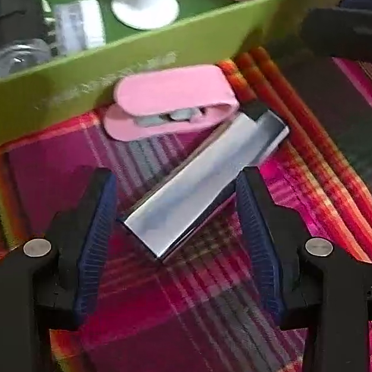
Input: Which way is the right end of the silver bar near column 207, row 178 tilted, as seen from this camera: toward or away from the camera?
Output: away
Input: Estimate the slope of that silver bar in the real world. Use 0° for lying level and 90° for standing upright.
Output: 1°
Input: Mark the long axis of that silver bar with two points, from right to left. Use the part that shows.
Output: column 272, row 111 and column 139, row 243
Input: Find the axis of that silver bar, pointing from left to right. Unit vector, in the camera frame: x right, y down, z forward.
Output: x=0.67, y=-0.65, z=0.36
